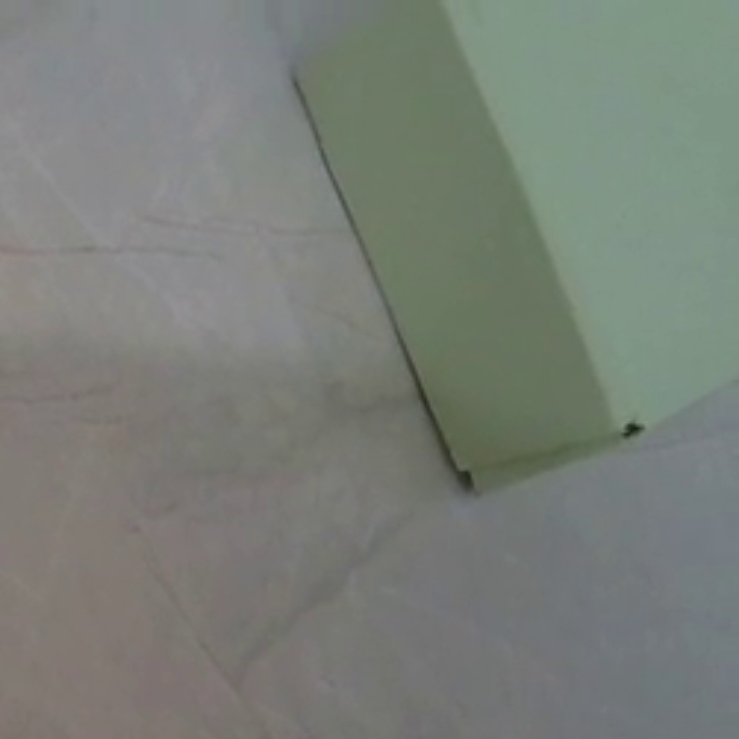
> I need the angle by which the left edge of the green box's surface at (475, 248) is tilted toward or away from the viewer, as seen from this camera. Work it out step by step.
Normal (right, down, forward): x=-0.63, y=0.34, z=-0.70
Result: away by 38°
